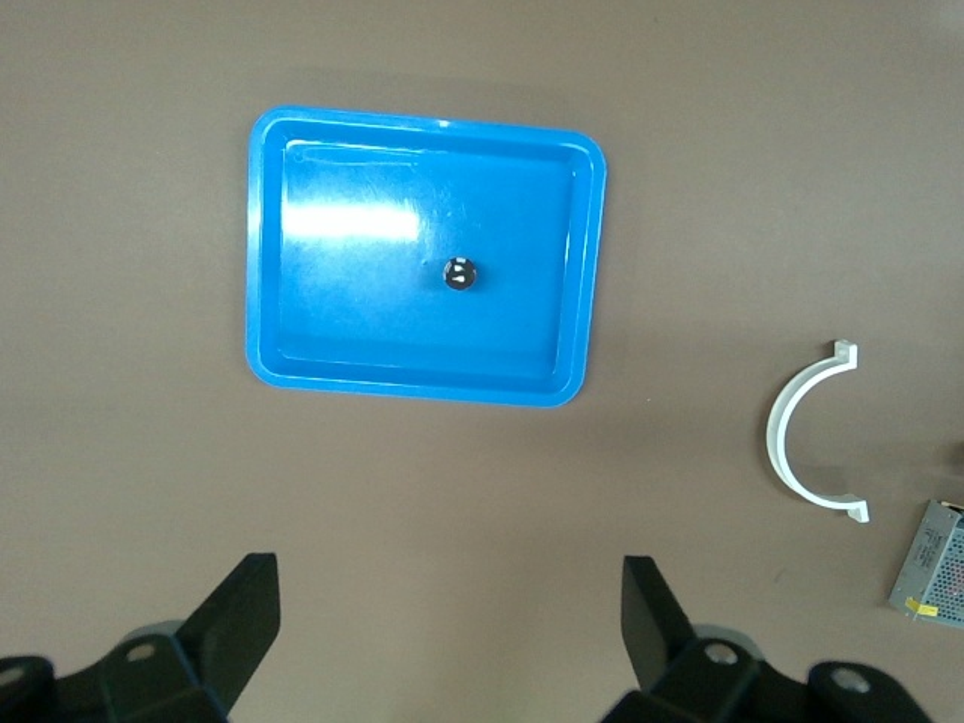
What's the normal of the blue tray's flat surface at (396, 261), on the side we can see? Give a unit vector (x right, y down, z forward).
(0.03, 0.16, -0.99)

